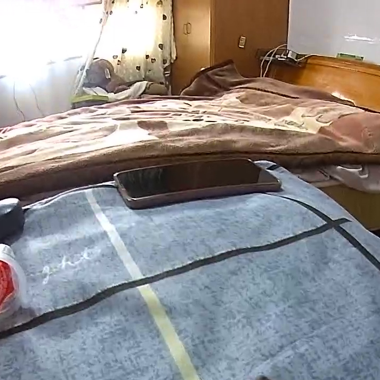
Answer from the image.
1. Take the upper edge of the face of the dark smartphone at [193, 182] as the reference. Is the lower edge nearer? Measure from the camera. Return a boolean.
True
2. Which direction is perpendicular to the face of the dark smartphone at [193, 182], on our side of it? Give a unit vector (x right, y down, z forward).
(0.04, -0.90, -0.43)
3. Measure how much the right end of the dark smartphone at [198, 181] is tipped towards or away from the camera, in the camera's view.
Away from the camera by 25 deg
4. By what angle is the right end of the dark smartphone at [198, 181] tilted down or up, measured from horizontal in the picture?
Up by 7 deg
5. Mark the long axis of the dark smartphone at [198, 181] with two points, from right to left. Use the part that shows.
[280, 175] and [117, 195]
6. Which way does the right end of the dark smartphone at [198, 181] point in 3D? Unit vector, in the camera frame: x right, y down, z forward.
(0.92, -0.14, 0.37)
